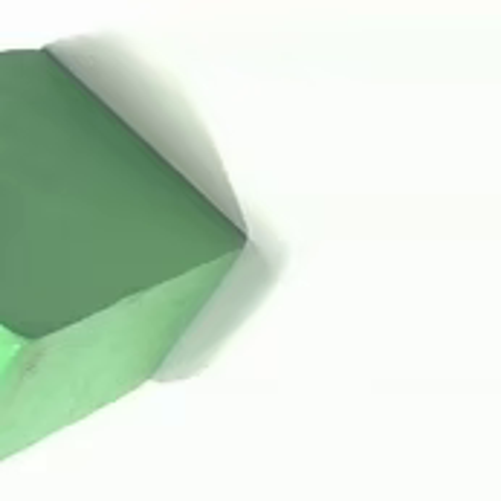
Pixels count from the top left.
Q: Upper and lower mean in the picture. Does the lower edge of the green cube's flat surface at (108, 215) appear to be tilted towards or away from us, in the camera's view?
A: Towards us
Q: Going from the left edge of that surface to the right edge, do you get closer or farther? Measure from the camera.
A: Farther
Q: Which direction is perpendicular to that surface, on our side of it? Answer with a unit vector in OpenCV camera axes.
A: x=0.41, y=-0.60, z=-0.69
